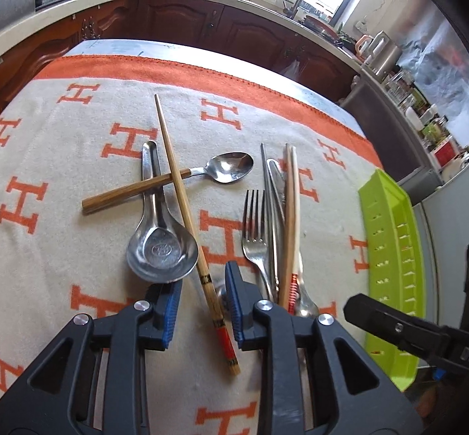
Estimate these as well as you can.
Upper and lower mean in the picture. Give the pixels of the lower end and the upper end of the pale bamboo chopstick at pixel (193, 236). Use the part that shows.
(236, 374) and (155, 94)
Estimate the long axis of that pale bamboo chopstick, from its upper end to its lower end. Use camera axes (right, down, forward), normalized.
x=0.33, y=0.91, z=-0.27
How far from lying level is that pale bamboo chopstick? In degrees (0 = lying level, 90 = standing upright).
0°
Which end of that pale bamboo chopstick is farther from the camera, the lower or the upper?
upper
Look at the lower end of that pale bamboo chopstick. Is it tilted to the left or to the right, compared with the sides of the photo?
right
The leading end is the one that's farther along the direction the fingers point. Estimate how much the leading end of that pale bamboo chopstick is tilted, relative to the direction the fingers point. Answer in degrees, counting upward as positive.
53
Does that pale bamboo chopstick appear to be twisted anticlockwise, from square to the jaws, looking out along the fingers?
yes
